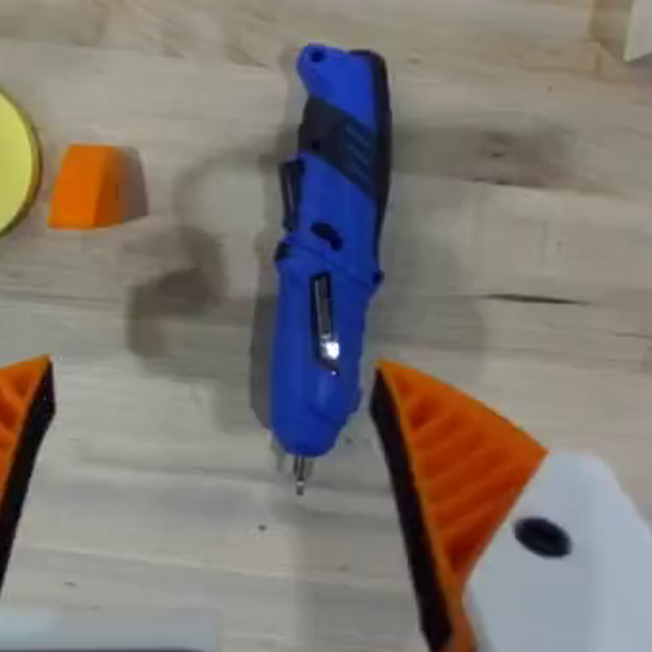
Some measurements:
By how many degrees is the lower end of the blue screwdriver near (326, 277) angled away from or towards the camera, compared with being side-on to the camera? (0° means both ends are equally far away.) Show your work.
Ends: lower (299, 493); upper (353, 46)
Axis, upper to lower (right, down, forward): (-0.12, 0.99, 0.10)
Result: Away by 2 degrees
